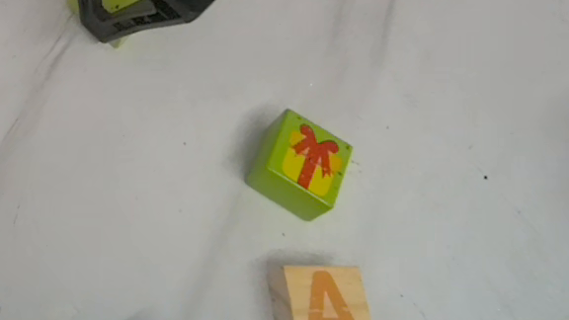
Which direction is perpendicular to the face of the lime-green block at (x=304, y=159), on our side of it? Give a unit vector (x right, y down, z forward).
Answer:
(0.41, -0.35, -0.84)
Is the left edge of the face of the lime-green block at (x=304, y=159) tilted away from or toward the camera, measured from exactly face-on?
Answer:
Toward
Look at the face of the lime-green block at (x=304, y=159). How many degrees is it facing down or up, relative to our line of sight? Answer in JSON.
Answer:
{"direction": "up", "degrees": 23}
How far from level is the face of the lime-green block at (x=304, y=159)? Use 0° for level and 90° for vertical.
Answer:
2°
